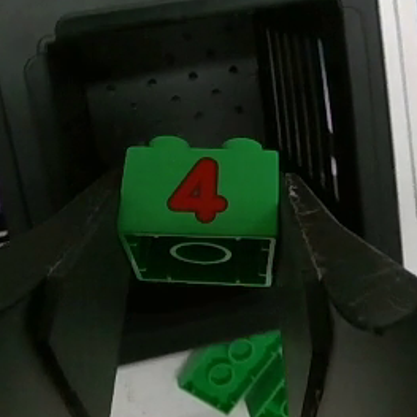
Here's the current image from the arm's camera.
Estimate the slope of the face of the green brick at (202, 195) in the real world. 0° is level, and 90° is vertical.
41°.
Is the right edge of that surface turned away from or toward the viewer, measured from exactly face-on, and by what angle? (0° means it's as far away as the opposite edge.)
8° toward.
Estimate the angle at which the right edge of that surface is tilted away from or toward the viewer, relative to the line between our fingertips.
5° toward.
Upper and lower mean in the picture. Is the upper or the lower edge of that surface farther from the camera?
Upper.
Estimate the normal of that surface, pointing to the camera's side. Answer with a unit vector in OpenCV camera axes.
(-0.12, -0.32, -0.94)
